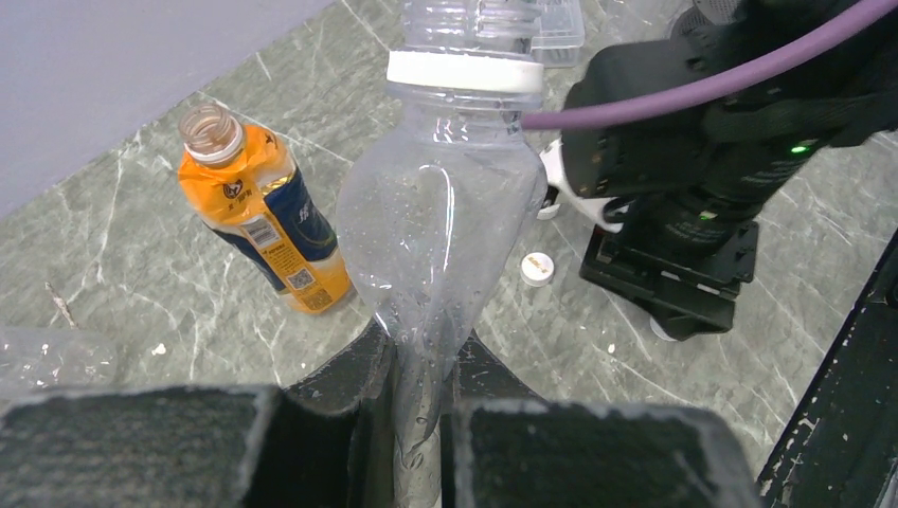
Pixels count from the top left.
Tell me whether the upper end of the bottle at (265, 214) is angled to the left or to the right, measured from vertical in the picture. Left
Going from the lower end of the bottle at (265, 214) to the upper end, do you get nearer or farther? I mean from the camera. Nearer
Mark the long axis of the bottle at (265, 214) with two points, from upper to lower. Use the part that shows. (190, 109) and (331, 305)
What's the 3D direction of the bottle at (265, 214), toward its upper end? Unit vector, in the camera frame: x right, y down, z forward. (-0.12, -0.55, -0.82)
